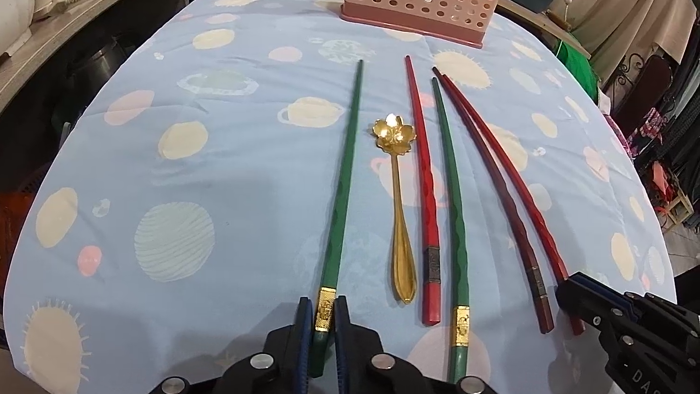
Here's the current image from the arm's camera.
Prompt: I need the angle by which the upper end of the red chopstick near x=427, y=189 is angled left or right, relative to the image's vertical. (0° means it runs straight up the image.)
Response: 5 degrees left

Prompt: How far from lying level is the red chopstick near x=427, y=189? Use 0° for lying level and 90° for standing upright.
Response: 1 degree

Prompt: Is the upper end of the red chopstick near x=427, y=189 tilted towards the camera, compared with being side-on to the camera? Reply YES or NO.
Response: NO

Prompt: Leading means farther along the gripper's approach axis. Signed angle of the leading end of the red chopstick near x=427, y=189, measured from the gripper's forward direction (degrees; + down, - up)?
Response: -47

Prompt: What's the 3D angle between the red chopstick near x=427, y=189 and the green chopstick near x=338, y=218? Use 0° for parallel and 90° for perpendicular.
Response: 2 degrees

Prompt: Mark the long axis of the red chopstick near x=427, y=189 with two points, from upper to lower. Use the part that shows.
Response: x=407, y=55 and x=431, y=325

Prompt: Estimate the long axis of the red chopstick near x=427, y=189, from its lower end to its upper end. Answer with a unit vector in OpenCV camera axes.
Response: (0.08, -0.82, 0.57)

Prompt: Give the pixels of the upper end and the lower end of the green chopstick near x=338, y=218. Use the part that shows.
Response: x=361, y=60 and x=313, y=377

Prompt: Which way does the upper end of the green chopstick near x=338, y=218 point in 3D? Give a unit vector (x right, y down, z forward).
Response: (0.11, -0.82, 0.57)

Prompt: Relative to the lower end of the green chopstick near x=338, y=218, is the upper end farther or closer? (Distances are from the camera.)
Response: farther

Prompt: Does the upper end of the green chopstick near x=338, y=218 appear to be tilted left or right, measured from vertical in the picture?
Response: right

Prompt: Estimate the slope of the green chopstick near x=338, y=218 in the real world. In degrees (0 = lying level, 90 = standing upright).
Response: 0 degrees

